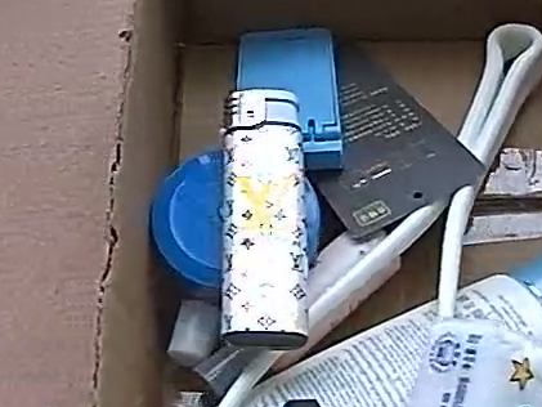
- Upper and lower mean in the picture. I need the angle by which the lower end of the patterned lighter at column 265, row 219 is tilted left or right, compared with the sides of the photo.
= 2° left.
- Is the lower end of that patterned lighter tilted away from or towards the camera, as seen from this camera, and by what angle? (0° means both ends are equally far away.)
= 33° towards.
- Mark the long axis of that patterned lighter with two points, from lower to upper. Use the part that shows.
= column 260, row 348 and column 267, row 90
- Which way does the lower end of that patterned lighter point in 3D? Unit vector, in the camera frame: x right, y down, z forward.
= x=-0.02, y=0.84, z=-0.55
